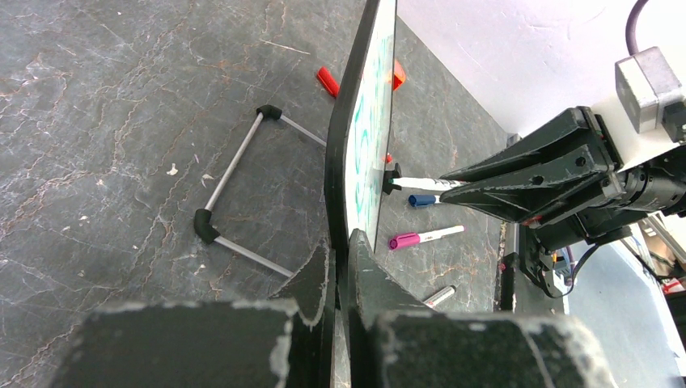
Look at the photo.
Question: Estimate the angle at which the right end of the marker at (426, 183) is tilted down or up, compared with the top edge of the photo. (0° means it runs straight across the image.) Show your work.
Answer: Ends: right (464, 186); left (390, 181)
Result: 4 deg down

